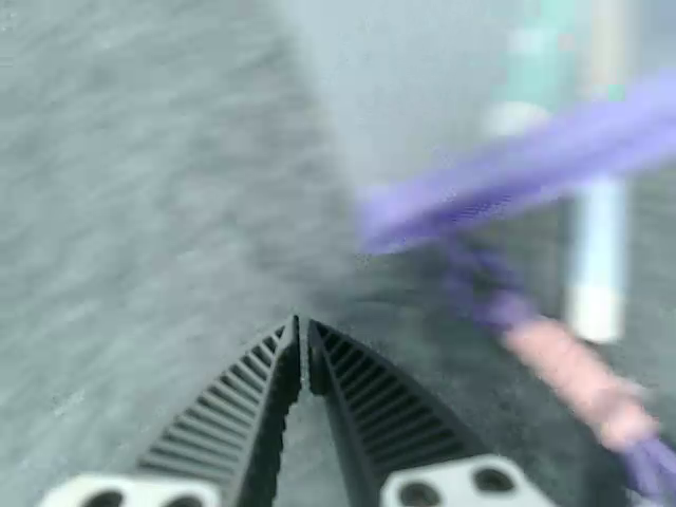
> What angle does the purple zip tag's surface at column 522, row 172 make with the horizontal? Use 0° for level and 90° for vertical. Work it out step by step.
Normal (right, down, forward): x=-0.08, y=-0.25, z=-0.96
Up: x=-0.07, y=-0.26, z=-0.96
Result: 0 degrees
